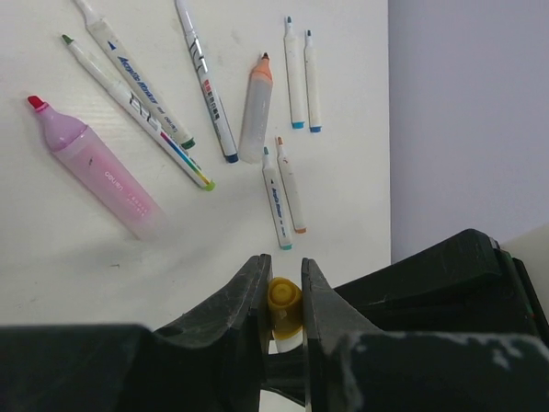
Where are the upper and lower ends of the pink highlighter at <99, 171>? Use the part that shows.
<30, 96> and <157, 234>
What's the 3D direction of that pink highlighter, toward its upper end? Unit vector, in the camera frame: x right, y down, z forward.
x=-0.39, y=-0.70, z=-0.60
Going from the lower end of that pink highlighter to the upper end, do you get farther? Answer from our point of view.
no
